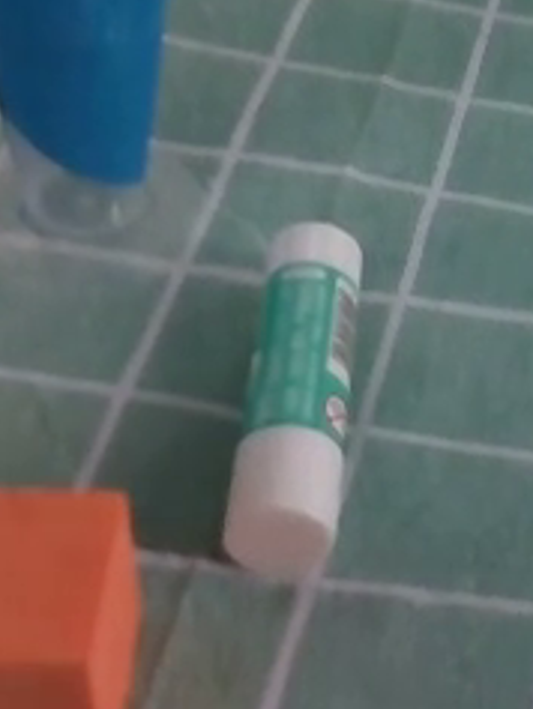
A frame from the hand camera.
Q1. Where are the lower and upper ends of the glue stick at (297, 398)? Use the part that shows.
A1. (277, 578) and (317, 222)

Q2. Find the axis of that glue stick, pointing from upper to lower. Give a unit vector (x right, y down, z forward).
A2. [-0.08, 0.72, -0.68]

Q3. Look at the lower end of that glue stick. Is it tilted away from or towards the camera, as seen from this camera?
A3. Towards.

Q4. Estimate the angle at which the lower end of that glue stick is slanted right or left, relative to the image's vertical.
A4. Left by 6°.

